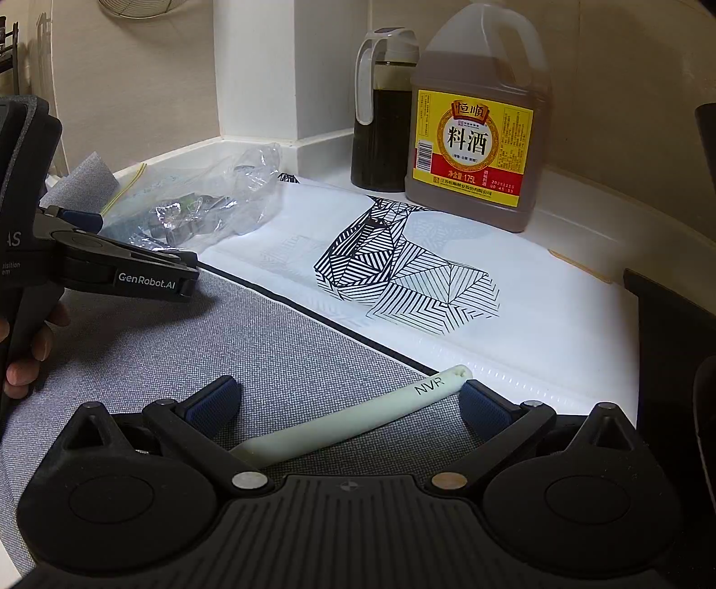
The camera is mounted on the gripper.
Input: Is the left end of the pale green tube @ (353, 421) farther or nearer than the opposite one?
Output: Nearer.
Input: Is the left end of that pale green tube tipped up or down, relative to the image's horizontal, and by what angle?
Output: 20° down.
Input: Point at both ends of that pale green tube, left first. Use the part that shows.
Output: (233, 460) and (471, 372)
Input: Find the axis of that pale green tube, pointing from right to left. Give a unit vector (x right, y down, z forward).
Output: x=-0.91, y=0.24, z=-0.35
